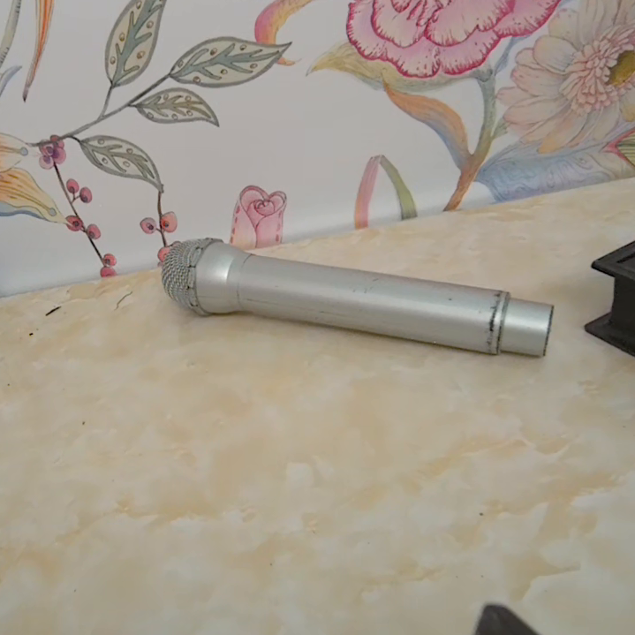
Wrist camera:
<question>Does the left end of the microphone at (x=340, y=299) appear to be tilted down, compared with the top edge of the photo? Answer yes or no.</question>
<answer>No.</answer>
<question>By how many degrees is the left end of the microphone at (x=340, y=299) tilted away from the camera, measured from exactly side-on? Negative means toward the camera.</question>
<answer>18</answer>
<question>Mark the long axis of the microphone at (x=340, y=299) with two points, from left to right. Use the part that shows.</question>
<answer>(x=161, y=270) and (x=549, y=332)</answer>
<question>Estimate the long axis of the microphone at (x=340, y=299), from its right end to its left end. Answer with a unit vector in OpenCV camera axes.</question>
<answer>x=-0.94, y=-0.16, z=0.31</answer>
